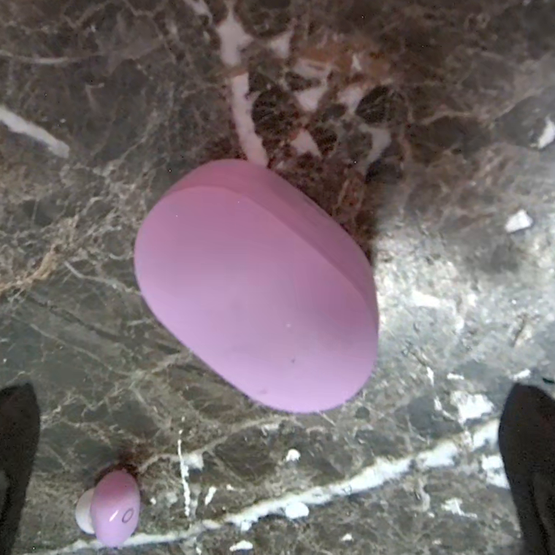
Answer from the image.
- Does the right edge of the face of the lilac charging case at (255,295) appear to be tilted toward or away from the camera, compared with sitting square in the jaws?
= toward
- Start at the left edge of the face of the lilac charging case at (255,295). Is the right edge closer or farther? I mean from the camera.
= closer
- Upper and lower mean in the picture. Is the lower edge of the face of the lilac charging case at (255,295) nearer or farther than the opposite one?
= farther
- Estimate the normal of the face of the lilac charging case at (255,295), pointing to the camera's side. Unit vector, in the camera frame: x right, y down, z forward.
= (-0.21, 0.49, -0.85)
